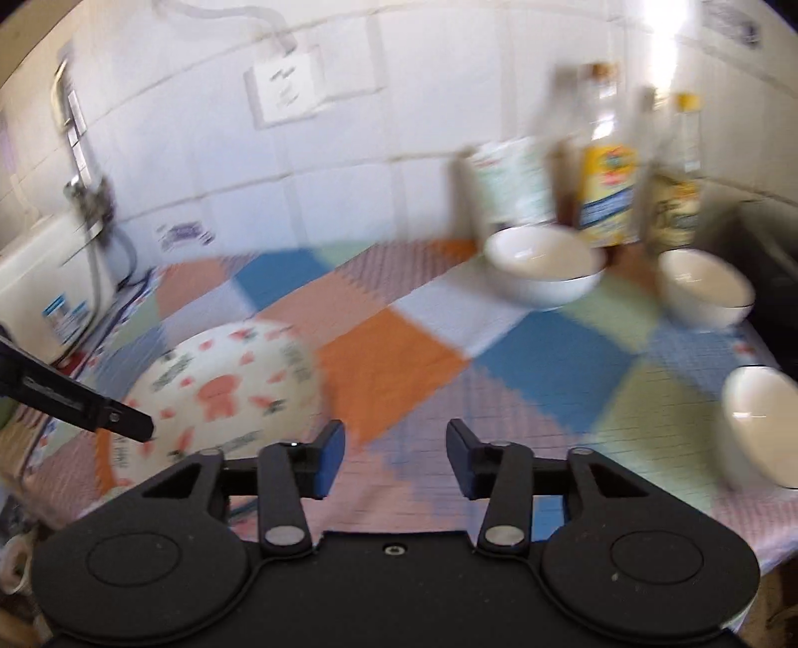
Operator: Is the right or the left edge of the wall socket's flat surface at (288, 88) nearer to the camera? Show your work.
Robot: Normal (right, down, forward): (-0.07, 0.63, -0.77)
Result: Right.
